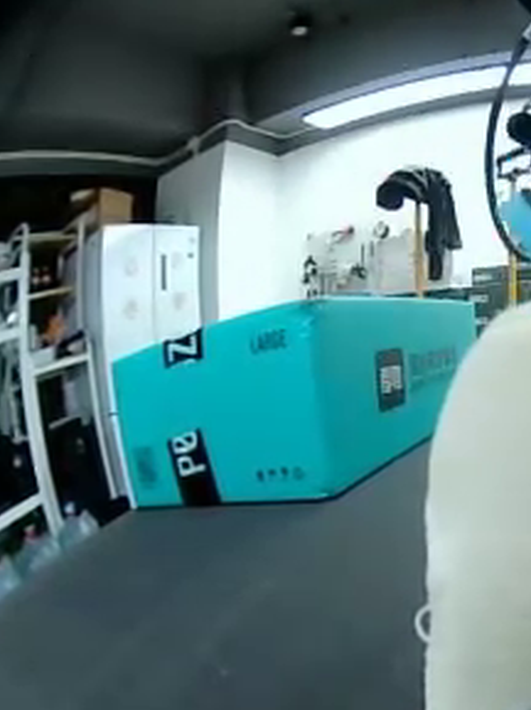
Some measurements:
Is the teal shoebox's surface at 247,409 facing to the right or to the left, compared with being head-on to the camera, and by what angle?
40 degrees to the left
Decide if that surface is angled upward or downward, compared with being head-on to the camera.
downward
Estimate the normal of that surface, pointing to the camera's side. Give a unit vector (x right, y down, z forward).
x=-0.62, y=0.11, z=-0.78
